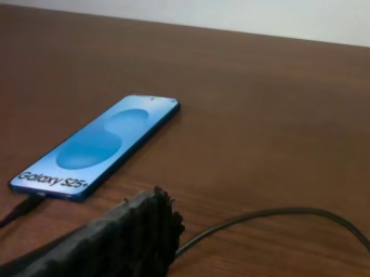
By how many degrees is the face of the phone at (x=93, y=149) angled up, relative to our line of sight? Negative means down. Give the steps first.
Normal (right, down, forward): (-0.19, -0.79, -0.58)
Result: 55

